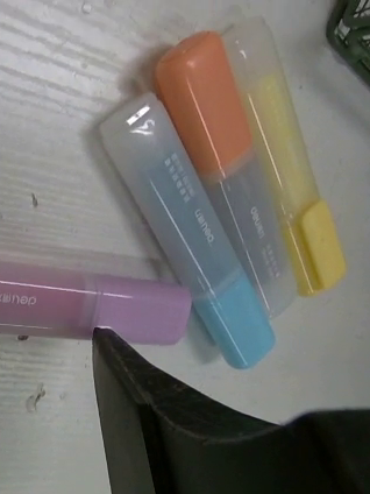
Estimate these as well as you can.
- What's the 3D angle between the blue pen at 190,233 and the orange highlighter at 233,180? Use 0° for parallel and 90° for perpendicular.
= 6°
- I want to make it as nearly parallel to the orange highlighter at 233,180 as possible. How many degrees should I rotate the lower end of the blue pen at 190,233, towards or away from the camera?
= turn it 5° away from the camera
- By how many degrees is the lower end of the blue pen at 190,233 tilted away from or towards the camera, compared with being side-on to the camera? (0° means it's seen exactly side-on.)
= 30° away
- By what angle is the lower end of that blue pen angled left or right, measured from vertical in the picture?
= 28° right
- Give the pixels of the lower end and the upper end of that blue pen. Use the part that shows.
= 260,363 and 122,107
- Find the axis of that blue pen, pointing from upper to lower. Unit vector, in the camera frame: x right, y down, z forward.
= (0.42, 0.78, 0.47)
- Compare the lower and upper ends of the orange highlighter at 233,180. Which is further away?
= lower
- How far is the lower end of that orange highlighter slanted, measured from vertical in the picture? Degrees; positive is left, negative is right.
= -21
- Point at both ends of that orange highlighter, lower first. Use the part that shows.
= 285,313 and 179,43
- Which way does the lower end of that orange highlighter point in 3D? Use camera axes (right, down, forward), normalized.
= (0.37, 0.75, 0.55)
